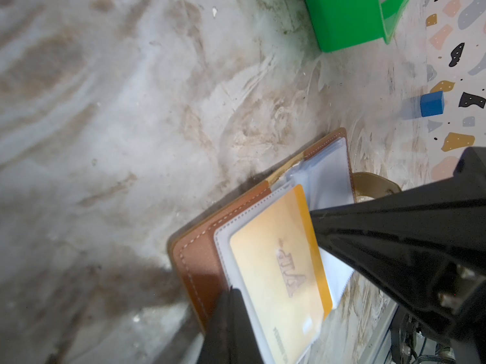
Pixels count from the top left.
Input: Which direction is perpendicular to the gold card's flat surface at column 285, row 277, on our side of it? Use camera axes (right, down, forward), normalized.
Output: x=0.61, y=0.03, z=-0.79
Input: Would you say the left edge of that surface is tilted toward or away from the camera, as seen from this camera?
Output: Toward.
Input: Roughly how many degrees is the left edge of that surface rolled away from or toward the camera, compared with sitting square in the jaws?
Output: 33 deg toward.
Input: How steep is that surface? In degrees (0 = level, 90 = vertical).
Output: 7 deg.
